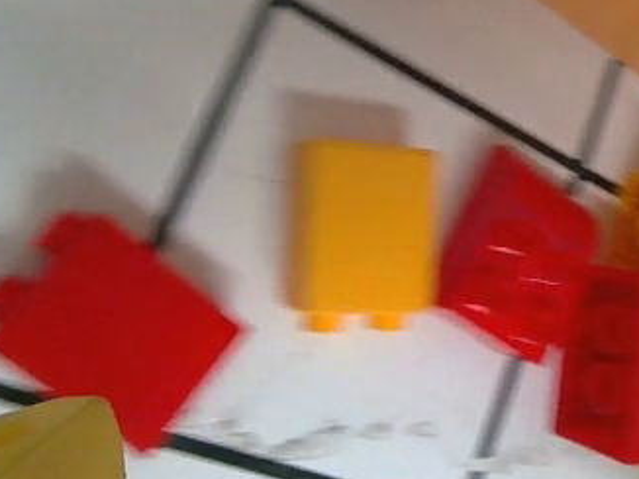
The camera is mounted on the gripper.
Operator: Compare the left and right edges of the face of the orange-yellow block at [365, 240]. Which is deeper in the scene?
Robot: the right edge
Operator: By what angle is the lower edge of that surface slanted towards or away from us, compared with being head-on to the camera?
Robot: away from us by 4°
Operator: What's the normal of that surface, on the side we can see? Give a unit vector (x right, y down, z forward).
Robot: (0.33, 0.06, -0.94)
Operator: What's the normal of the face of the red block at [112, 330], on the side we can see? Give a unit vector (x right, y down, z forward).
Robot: (0.32, 0.05, -0.95)
